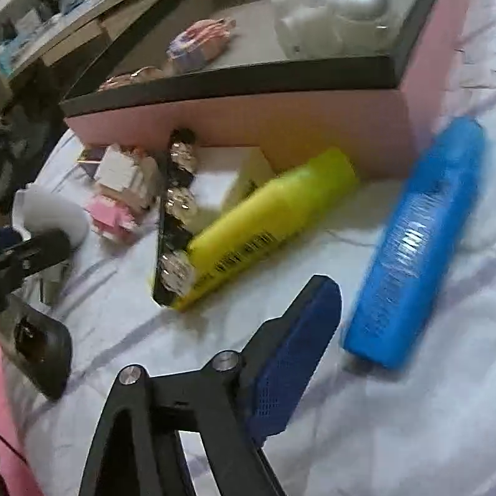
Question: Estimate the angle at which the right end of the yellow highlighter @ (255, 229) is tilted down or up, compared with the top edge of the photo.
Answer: up by 39 deg

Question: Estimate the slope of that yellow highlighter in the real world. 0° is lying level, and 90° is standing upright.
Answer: 4 deg

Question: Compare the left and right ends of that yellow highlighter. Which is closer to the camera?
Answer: the right end

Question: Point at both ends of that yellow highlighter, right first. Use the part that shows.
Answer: (348, 159) and (169, 303)

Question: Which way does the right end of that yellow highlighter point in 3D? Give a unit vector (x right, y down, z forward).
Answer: [0.77, -0.59, -0.23]

